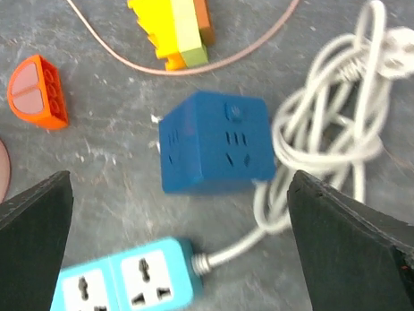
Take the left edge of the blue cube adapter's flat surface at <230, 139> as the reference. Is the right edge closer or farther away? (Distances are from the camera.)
farther away
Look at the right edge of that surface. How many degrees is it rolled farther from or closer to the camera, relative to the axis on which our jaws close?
farther by 24 degrees
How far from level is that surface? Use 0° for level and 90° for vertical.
38 degrees
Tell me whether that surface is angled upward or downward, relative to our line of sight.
up
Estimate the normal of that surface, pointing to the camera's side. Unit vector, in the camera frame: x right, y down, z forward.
[0.46, -0.27, -0.85]
